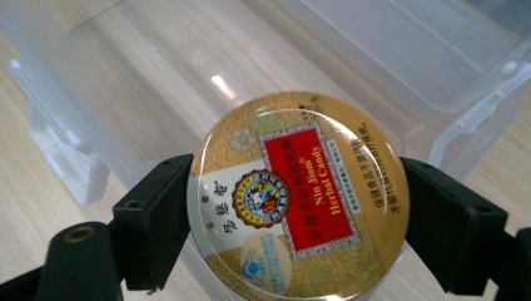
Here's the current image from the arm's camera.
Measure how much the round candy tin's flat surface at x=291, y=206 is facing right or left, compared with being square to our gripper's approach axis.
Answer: Left by 2 deg
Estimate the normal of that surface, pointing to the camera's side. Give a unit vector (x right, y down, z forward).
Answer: (-0.02, -0.28, -0.96)
